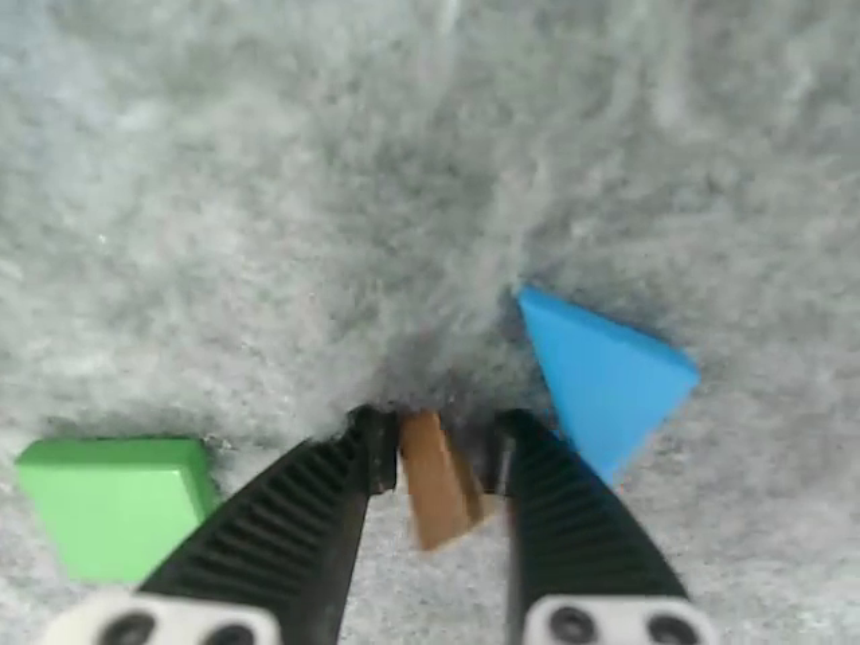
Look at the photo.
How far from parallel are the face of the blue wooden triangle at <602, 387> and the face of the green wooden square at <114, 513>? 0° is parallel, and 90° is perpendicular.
1 degree.
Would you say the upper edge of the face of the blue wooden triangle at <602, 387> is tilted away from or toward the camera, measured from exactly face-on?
Toward.
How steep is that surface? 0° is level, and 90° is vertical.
1 degree.
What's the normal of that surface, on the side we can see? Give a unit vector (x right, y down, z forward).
[-0.06, 0.53, -0.85]
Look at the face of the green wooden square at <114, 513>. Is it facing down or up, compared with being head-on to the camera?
Down.
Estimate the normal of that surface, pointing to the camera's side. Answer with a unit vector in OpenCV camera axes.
[-0.06, 0.51, -0.86]
